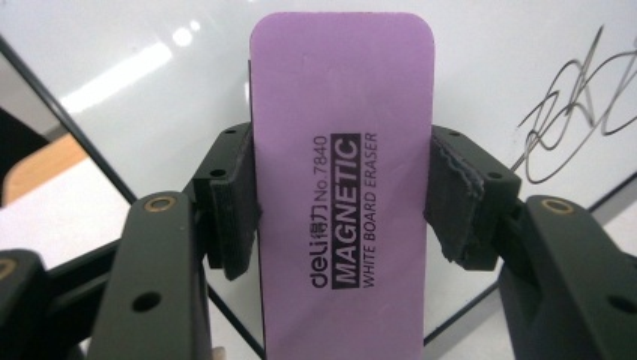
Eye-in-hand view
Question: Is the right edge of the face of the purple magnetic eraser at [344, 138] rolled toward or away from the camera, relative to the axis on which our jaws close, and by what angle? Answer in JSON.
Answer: {"direction": "away", "degrees": 6}

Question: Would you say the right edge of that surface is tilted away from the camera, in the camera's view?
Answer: Yes.

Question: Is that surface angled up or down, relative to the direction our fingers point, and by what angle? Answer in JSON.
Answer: {"direction": "up", "degrees": 6}

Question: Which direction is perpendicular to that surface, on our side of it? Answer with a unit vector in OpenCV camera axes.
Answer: (0.10, 0.20, -0.97)

